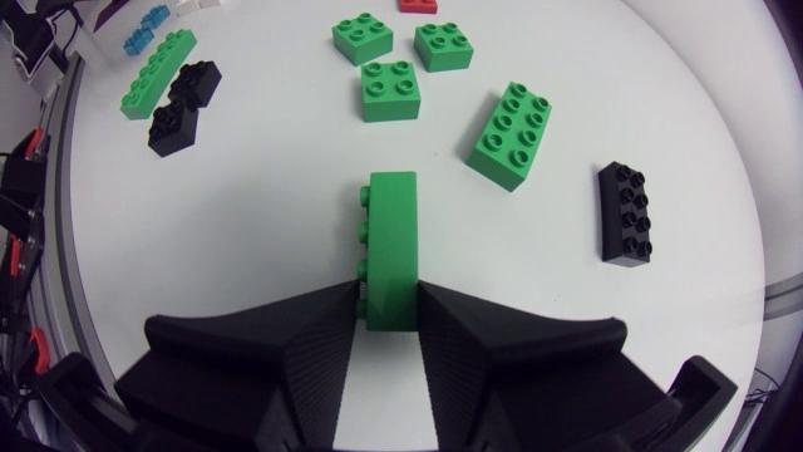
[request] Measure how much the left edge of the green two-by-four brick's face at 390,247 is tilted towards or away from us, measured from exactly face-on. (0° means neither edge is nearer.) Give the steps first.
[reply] Normal (right, down, forward): [0.05, -0.21, -0.98]
Result: Towards by 1°
